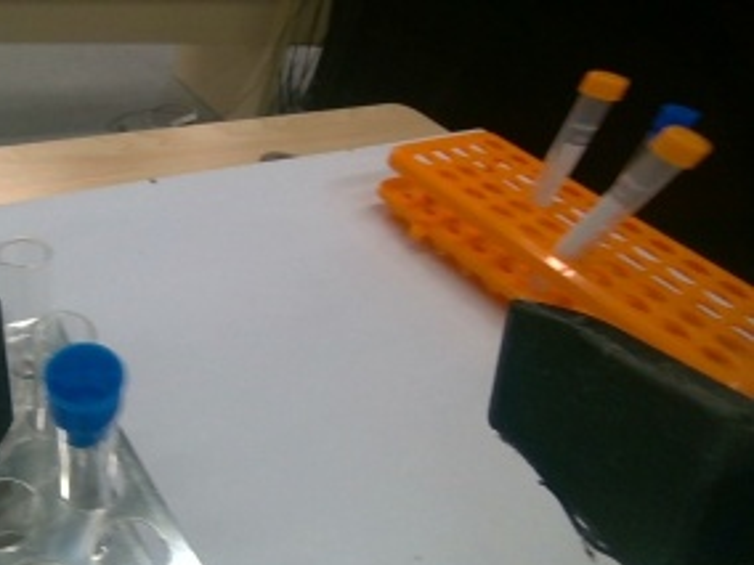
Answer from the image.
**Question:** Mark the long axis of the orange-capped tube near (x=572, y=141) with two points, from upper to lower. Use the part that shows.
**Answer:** (x=610, y=72) and (x=538, y=203)

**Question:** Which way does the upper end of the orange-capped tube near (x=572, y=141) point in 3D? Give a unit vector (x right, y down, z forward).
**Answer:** [0.30, -0.81, -0.50]

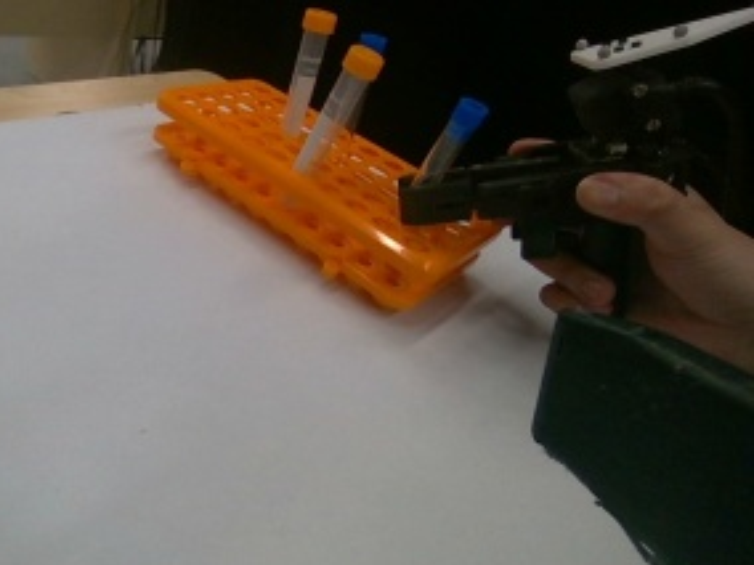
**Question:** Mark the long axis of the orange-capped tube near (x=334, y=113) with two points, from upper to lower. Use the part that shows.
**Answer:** (x=371, y=49) and (x=301, y=172)

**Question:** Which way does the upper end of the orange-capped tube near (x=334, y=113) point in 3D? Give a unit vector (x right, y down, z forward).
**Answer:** [0.52, -0.69, -0.50]

